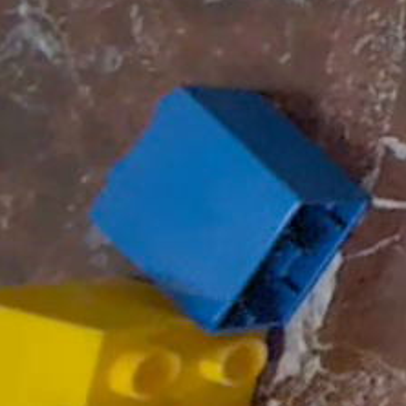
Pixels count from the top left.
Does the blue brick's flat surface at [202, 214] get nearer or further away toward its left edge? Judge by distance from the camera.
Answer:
Further away.
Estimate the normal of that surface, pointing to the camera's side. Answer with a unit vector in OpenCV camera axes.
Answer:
(-0.78, -0.02, -0.63)
